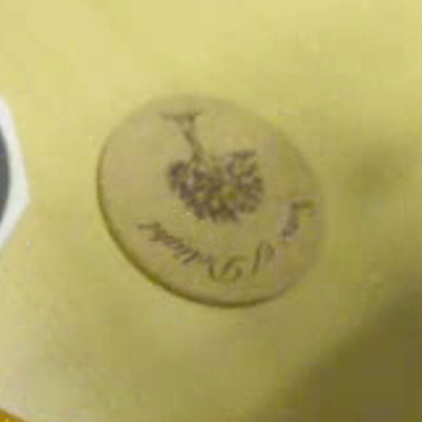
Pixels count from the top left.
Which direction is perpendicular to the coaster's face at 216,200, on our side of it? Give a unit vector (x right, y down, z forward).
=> x=0.42, y=-0.46, z=-0.78
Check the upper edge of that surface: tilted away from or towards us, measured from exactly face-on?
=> away from us
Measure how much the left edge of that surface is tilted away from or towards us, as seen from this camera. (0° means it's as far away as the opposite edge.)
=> 29° towards us
